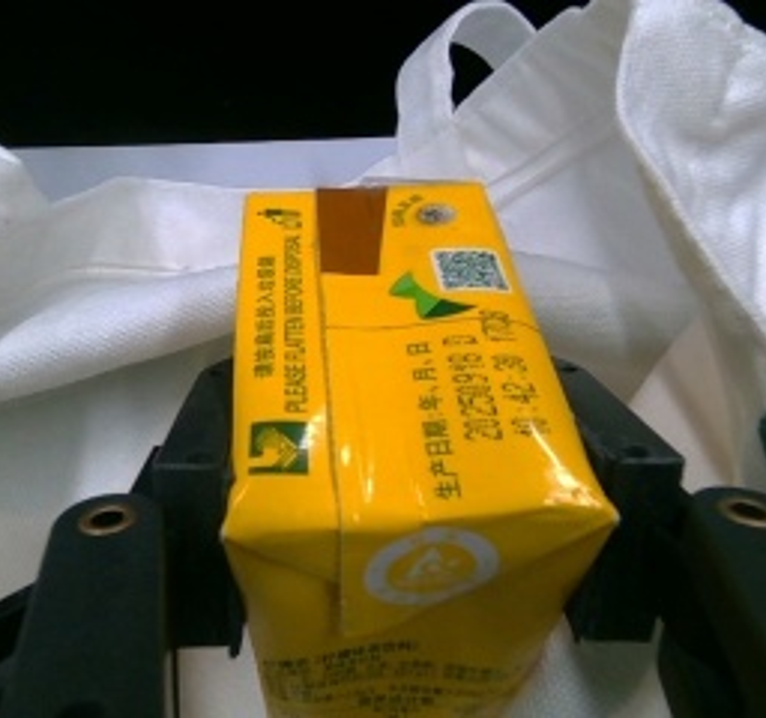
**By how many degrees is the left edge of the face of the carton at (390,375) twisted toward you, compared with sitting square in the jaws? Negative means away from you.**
-1

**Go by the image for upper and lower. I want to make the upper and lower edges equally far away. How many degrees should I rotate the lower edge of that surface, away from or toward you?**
turn it away from me by 33 deg

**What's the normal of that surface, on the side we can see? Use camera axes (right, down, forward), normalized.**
[0.06, -0.56, -0.83]

